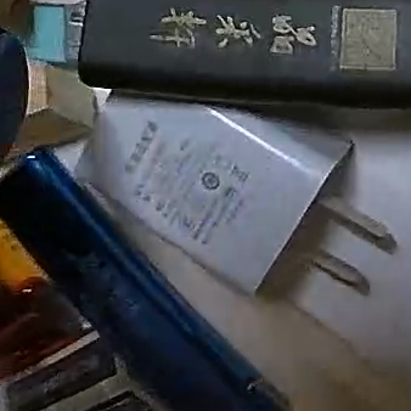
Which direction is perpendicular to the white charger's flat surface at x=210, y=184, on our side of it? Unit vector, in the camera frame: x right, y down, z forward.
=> x=-0.40, y=0.34, z=-0.85
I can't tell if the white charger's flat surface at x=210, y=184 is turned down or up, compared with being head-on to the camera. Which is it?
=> down
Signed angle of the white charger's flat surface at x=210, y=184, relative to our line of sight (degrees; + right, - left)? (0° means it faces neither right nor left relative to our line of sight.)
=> -24
